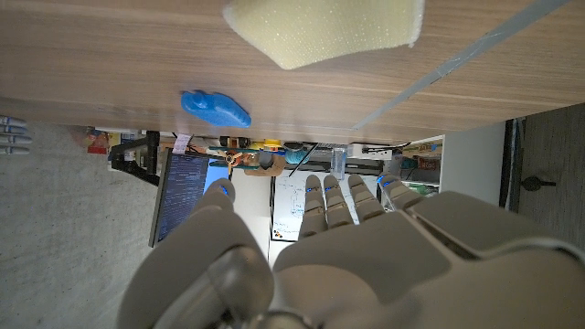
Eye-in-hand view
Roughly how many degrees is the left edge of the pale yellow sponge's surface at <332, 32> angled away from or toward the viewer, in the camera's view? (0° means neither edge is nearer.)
0°
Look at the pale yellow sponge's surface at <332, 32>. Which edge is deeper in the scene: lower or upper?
lower
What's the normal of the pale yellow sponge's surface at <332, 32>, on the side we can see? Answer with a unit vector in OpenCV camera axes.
(-0.06, 0.99, -0.10)
